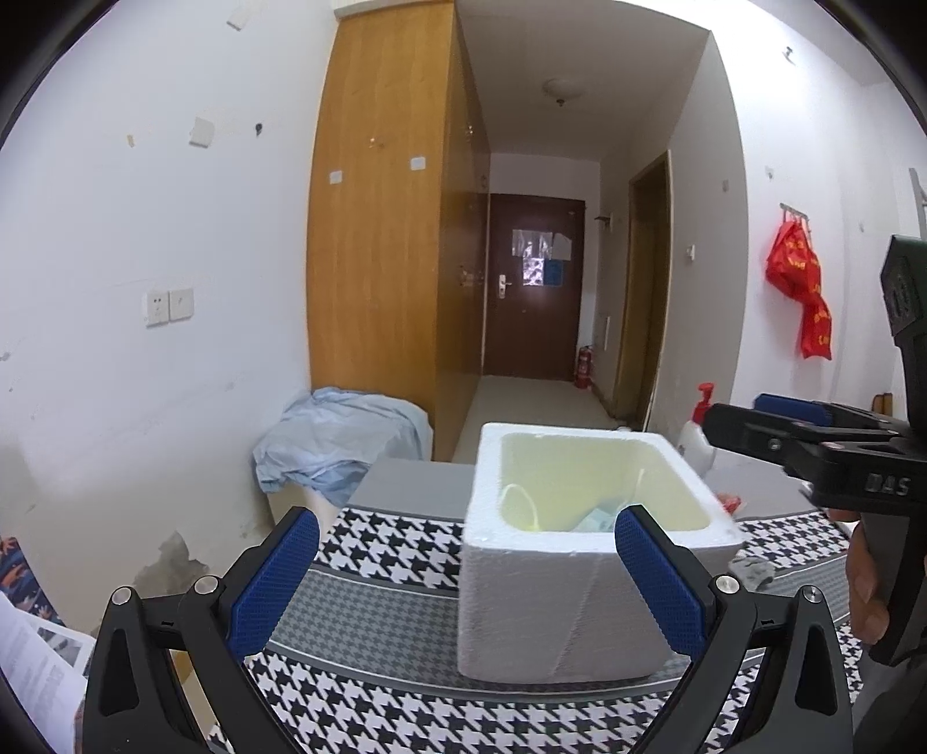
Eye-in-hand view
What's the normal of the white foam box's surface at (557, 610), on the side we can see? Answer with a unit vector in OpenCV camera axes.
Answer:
(-0.11, 0.25, -0.96)
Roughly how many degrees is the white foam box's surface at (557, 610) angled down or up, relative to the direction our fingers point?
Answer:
Down by 3 degrees
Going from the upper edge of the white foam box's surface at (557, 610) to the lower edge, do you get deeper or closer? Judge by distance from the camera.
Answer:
Deeper
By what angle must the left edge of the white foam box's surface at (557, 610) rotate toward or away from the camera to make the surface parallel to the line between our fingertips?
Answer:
Turn it toward the camera by 7 degrees
